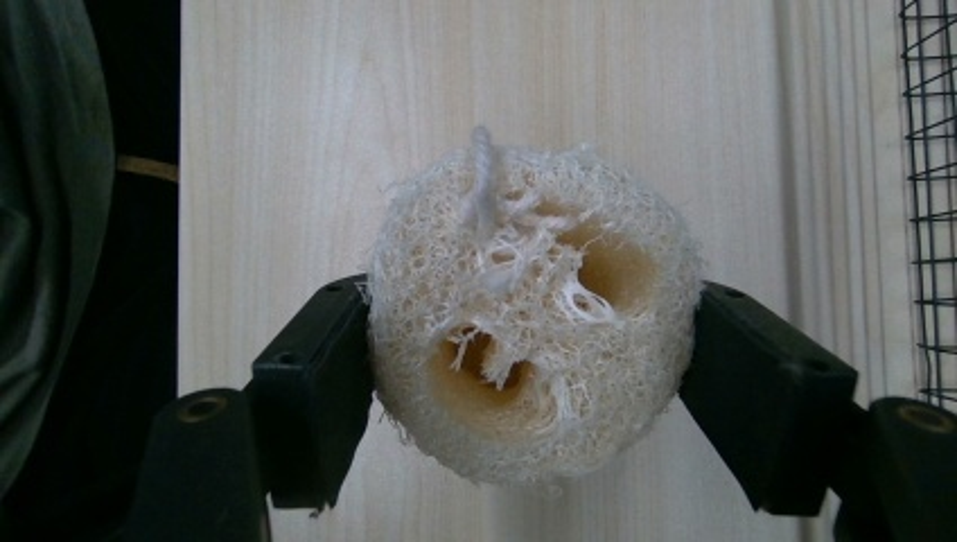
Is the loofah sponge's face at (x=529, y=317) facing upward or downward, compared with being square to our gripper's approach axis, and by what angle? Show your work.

Normal (right, down, forward): [0.04, 0.13, -0.99]
Fingers: [-0.01, -0.31, 0.95]
Result: 10 degrees up

